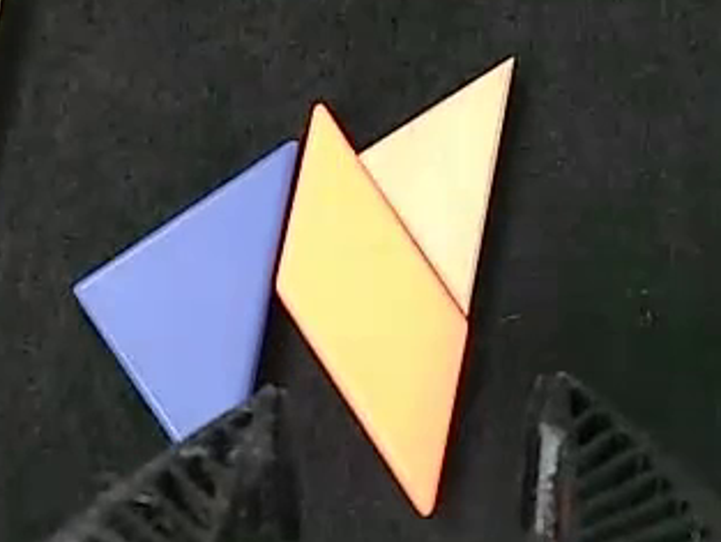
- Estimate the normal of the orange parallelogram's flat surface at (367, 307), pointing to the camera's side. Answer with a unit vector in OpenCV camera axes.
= [0.04, -0.13, -0.99]
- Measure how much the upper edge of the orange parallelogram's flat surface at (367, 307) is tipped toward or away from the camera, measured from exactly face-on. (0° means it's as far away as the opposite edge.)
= away by 5 deg
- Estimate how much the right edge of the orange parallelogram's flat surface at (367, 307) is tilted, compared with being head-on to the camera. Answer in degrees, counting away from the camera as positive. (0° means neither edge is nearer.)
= 3
